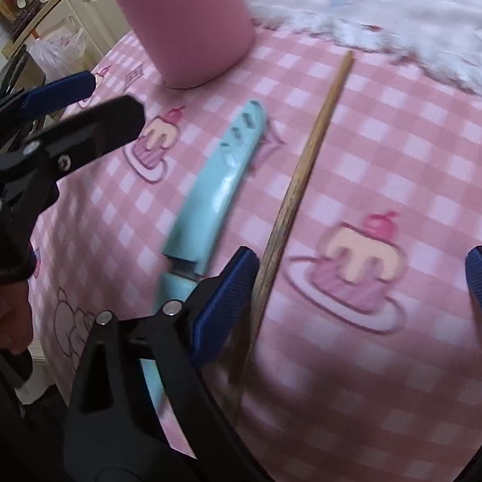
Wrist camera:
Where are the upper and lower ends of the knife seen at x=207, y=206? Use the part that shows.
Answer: x=260, y=102 and x=169, y=315
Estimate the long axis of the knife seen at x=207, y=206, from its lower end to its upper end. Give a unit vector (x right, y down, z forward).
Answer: (0.38, -0.93, 0.04)
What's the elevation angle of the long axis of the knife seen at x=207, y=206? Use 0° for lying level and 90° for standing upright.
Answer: 1 degree
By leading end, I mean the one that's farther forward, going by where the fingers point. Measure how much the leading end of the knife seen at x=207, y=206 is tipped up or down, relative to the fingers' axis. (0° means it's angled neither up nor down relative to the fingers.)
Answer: 50 degrees up
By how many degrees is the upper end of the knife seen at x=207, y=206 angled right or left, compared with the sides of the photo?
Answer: 23 degrees right
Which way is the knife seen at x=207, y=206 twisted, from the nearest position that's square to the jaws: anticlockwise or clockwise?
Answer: clockwise
